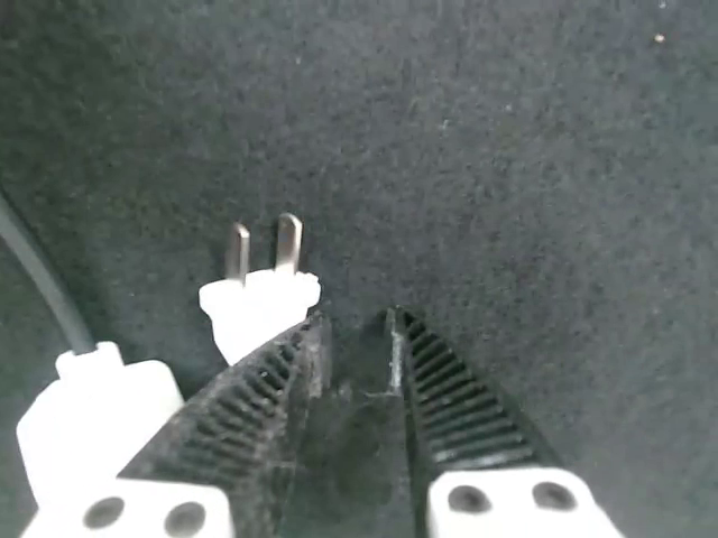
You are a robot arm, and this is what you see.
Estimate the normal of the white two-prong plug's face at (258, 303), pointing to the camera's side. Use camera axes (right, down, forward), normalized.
[0.20, 0.33, -0.92]

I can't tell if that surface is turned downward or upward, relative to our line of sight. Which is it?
downward

